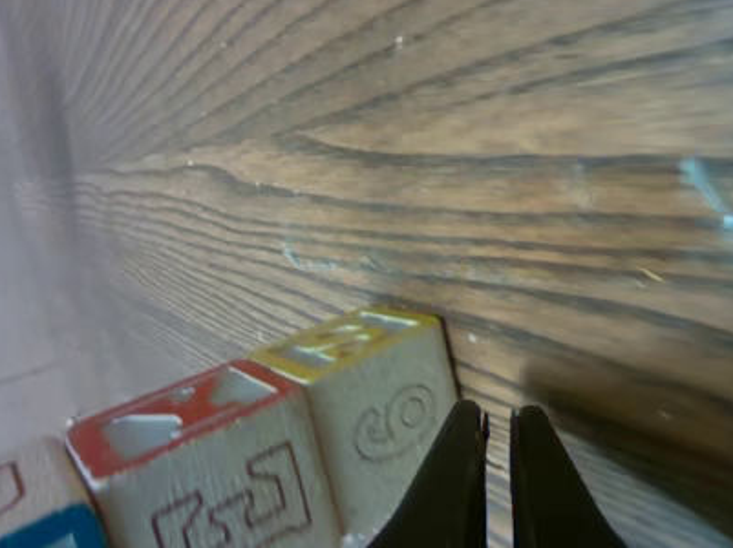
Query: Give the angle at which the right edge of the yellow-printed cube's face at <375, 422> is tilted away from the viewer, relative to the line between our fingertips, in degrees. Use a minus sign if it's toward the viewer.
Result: 47
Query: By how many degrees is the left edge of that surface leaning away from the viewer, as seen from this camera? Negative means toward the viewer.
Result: -35
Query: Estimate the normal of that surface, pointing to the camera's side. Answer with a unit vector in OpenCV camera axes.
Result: x=0.54, y=0.04, z=-0.84
